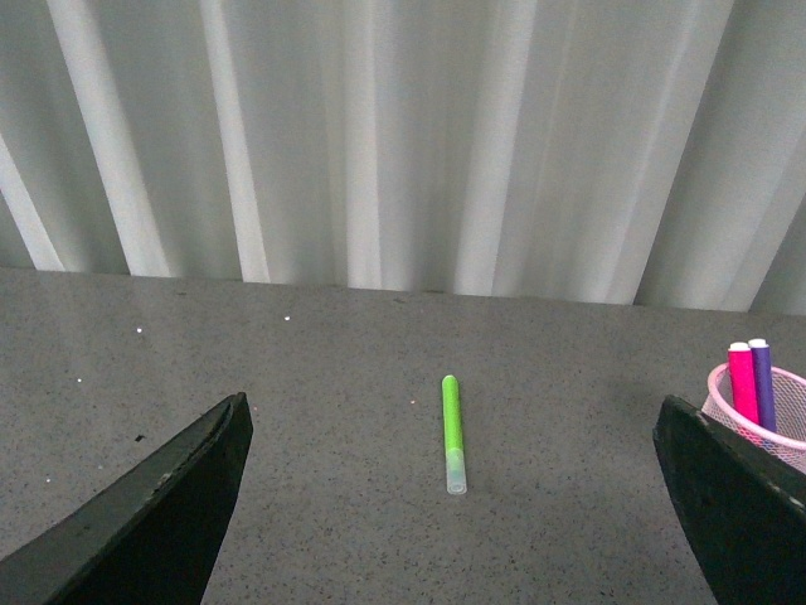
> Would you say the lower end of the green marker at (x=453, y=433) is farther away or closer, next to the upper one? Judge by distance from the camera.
Closer.
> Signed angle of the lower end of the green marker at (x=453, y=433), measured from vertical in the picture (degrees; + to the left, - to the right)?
-4
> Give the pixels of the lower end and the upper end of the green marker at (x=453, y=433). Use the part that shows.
(x=458, y=493) and (x=448, y=376)
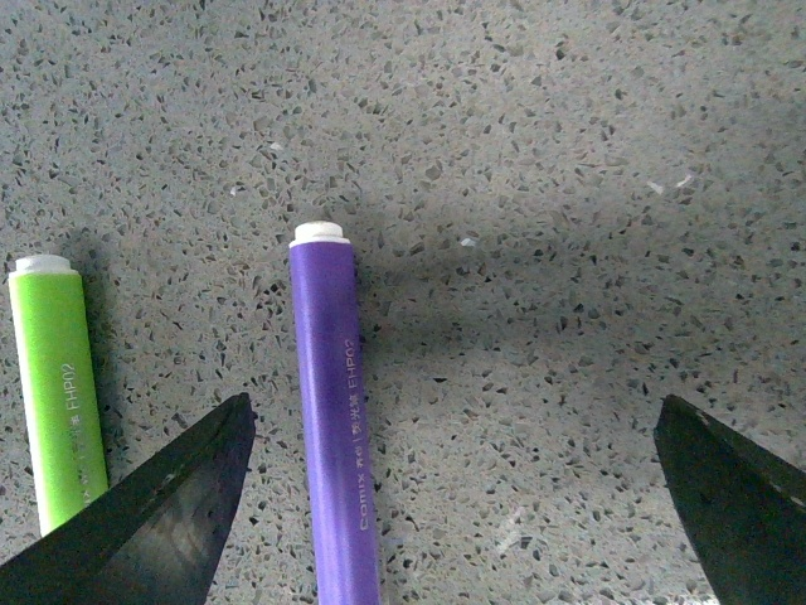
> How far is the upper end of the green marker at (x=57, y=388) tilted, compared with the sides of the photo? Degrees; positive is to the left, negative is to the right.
8
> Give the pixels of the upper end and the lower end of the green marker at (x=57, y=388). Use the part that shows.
(x=38, y=255) and (x=77, y=525)
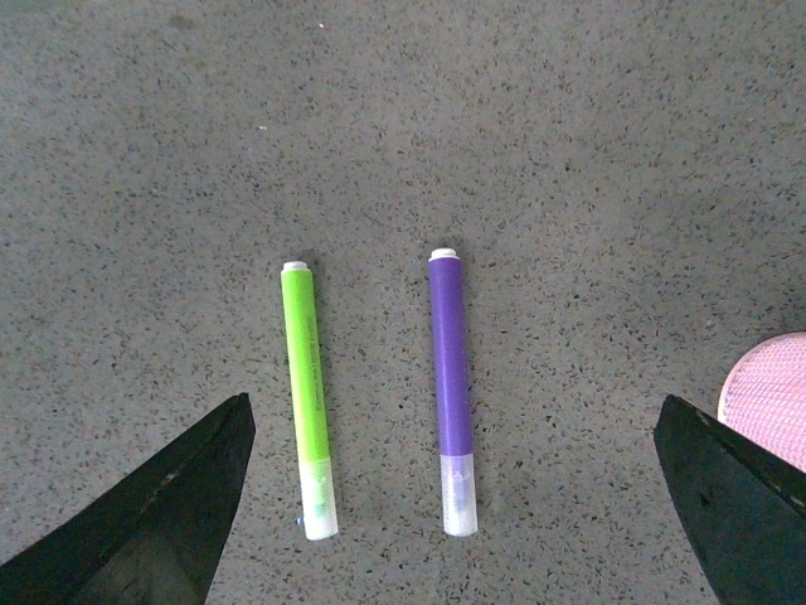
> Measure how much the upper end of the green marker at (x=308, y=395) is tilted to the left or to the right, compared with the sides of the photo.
5 degrees left.
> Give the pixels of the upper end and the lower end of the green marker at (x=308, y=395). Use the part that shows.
(x=296, y=262) and (x=321, y=538)
